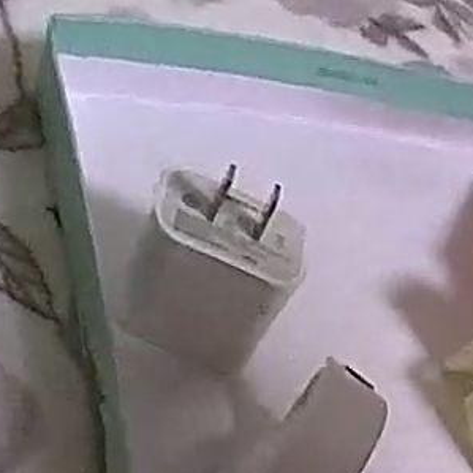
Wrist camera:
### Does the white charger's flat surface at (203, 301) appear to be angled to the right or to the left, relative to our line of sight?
left

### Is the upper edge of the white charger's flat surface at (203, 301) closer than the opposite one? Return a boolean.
true

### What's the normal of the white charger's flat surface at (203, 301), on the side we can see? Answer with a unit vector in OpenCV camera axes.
[-0.15, 0.70, -0.70]

